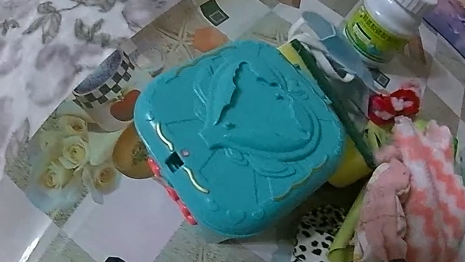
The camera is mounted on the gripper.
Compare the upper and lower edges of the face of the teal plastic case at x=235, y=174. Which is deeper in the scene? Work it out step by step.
Normal (right, down, forward): [0.14, -0.39, -0.91]
Result: The upper edge.

